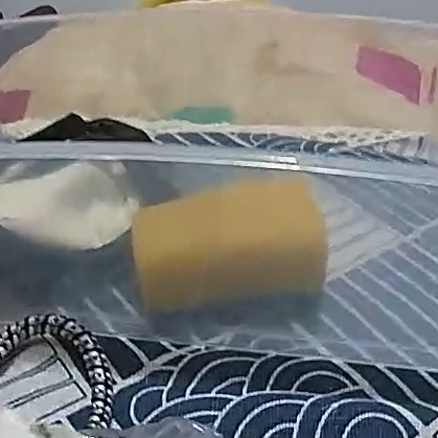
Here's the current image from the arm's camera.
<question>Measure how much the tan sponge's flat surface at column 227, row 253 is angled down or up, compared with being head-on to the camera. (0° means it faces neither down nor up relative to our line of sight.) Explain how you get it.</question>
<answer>Normal (right, down, forward): x=-0.12, y=0.58, z=-0.80
Result: 39° down</answer>
